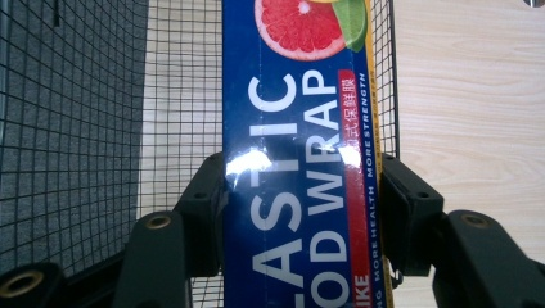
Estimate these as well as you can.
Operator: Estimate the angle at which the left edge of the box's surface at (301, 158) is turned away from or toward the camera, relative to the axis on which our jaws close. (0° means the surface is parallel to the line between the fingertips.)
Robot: Away from the camera by 2°
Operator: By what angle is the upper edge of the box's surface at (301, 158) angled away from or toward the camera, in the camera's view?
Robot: Away from the camera by 6°
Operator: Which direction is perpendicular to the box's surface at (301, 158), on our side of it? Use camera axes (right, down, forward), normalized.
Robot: (-0.03, -0.12, -0.99)
